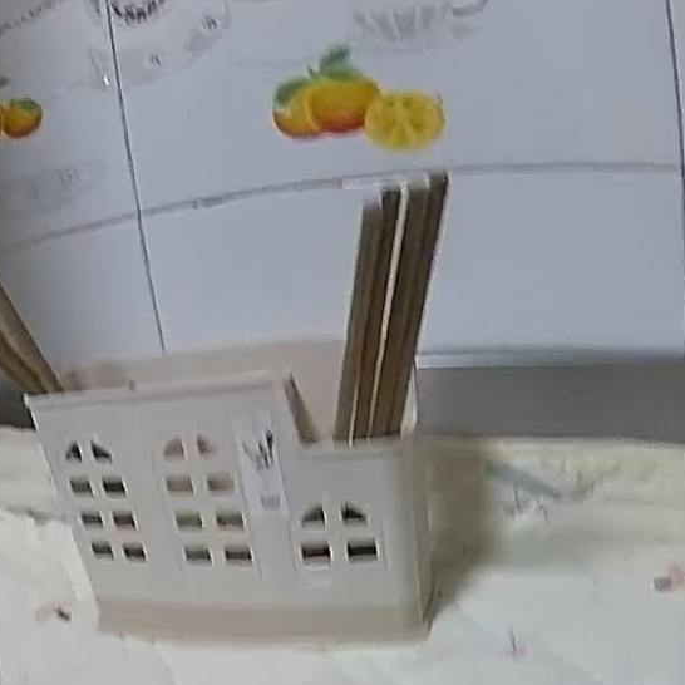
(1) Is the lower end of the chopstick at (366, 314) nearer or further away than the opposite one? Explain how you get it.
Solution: Ends: lower (348, 442); upper (384, 186)
Axis, upper to lower (right, down, forward): x=-0.08, y=0.72, z=0.69
Result: Further away
